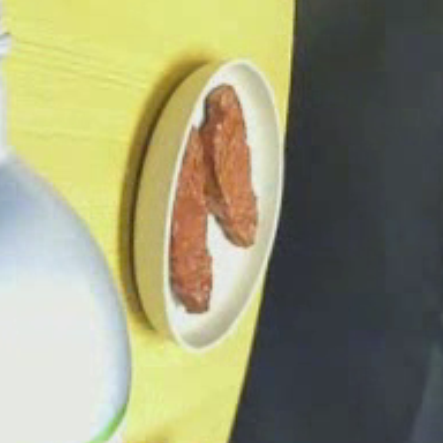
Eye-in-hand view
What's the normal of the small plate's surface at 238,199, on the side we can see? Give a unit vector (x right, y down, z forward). x=0.91, y=0.08, z=-0.41
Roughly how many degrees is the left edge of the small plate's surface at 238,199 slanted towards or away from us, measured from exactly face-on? towards by 67 deg
